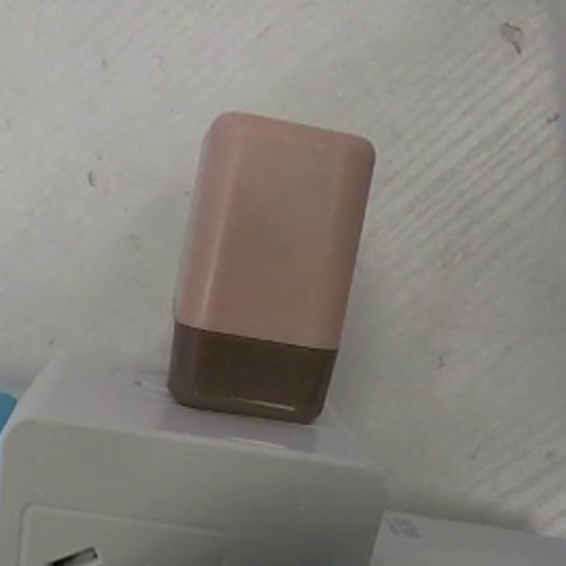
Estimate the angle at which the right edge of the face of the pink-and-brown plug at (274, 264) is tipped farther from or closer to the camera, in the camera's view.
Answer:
farther by 7 degrees
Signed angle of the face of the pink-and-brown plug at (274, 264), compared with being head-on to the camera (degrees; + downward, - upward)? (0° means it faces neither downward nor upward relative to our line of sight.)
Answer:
5
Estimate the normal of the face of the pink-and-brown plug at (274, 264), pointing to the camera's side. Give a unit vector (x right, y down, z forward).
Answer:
[0.14, 0.10, -0.99]
